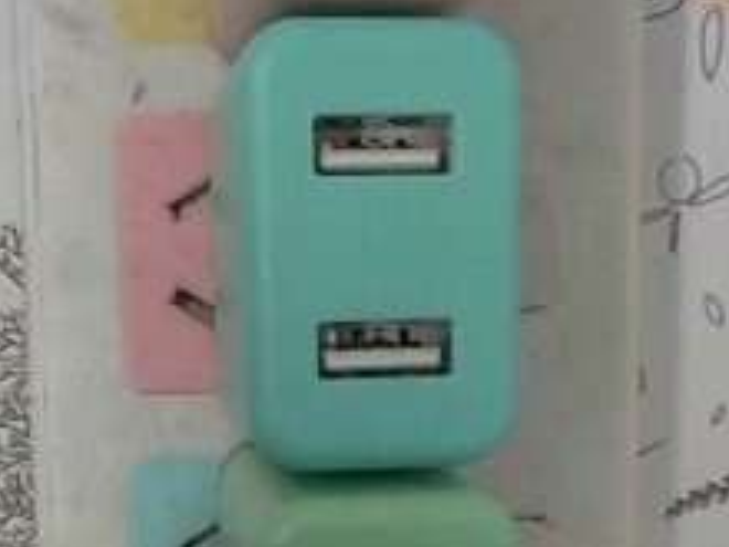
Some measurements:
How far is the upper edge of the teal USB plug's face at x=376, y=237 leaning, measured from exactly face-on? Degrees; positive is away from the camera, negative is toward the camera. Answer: 1
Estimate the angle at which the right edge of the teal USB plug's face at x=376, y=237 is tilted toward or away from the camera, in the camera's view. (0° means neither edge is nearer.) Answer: Away by 7°
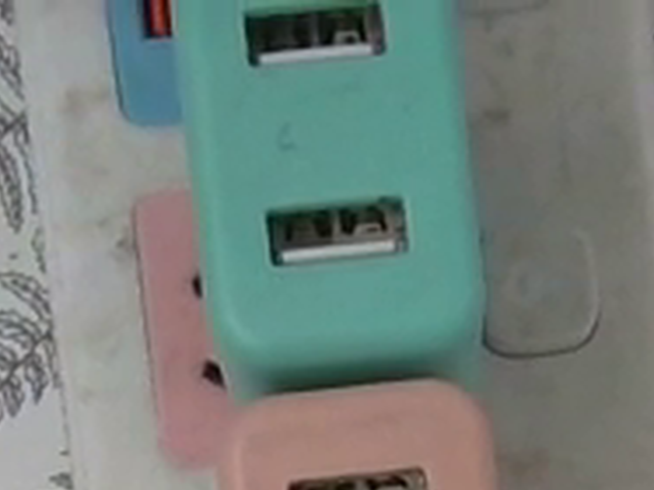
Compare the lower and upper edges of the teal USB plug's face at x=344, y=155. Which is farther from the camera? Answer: Upper
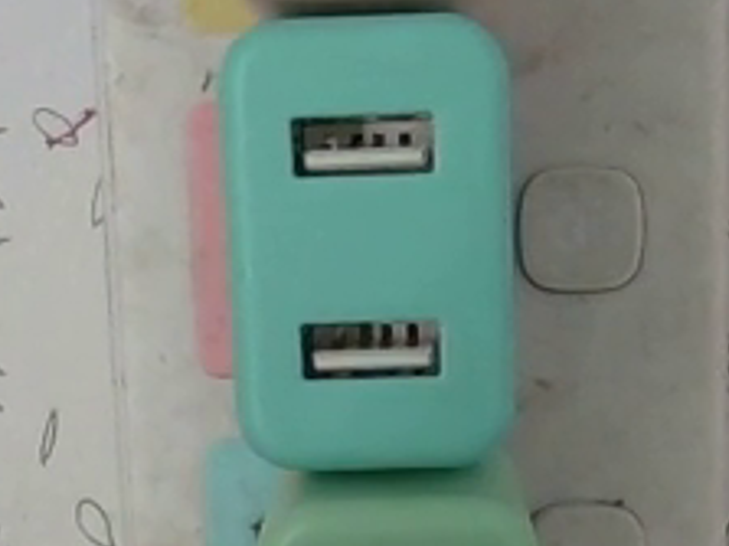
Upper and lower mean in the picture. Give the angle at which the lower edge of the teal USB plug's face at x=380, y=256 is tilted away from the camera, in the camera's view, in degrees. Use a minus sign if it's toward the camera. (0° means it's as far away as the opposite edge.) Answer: 2
